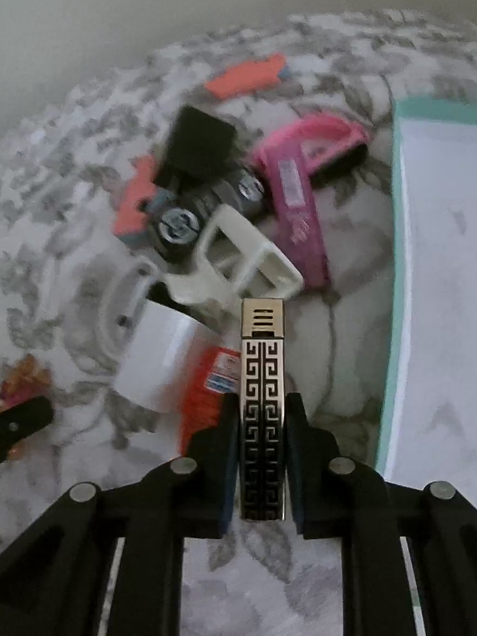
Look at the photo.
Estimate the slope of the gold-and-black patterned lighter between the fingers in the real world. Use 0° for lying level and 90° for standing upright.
0°
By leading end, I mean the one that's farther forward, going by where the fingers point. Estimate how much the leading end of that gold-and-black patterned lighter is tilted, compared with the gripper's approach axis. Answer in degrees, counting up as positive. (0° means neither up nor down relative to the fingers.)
55
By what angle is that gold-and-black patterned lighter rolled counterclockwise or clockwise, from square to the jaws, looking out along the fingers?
1° counterclockwise
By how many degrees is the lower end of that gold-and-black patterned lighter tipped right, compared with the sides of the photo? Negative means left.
1
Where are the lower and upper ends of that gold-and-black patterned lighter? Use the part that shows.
(263, 520) and (259, 298)
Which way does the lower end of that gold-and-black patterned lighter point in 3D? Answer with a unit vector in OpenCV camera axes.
[0.00, 0.94, -0.34]
